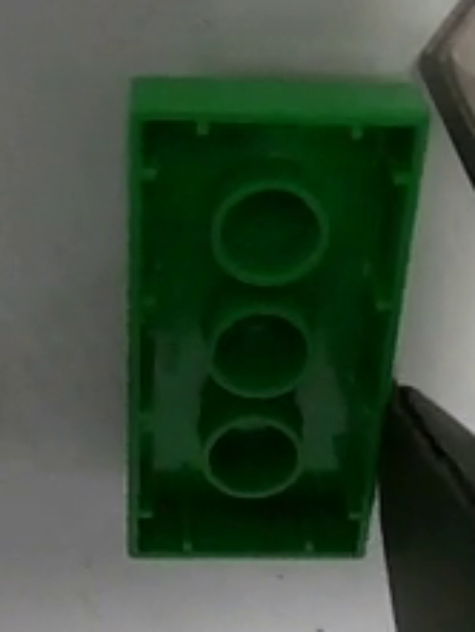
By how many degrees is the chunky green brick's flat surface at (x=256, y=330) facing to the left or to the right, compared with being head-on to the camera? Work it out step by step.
Normal (right, down, forward): (0.00, 0.53, -0.85)
Result: To the right by 1 degree
